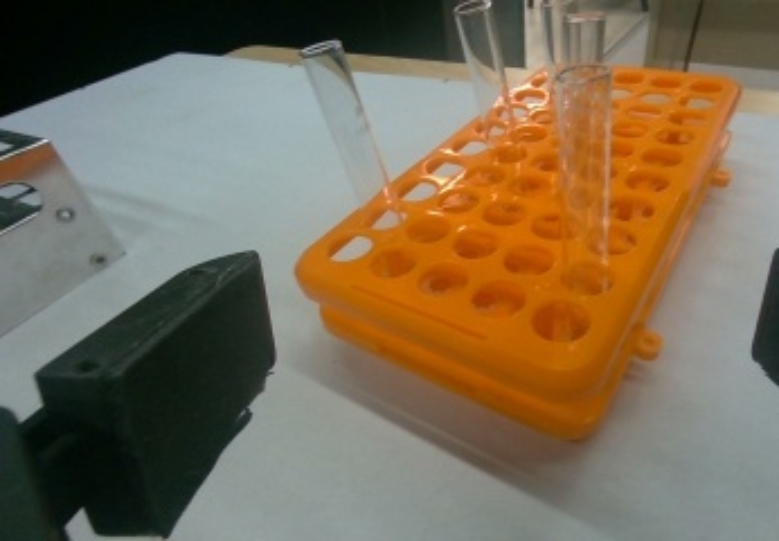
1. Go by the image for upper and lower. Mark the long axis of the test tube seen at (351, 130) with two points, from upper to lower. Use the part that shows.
(318, 43) and (380, 209)
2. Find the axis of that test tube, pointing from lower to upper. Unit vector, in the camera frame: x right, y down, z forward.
[-0.30, -0.77, -0.57]
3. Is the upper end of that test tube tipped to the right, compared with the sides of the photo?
No
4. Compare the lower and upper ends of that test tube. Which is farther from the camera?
Lower
